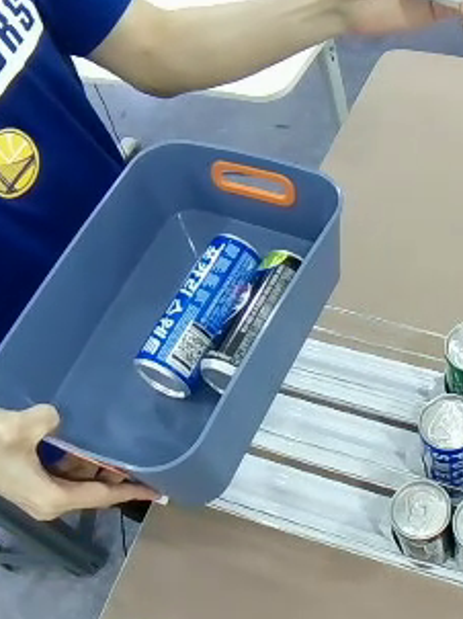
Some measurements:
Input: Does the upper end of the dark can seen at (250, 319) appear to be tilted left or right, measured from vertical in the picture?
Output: right
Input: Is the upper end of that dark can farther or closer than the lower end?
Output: farther
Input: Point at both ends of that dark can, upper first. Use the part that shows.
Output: (291, 251) and (210, 387)
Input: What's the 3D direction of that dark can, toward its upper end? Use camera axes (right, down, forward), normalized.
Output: [0.49, -0.81, 0.34]
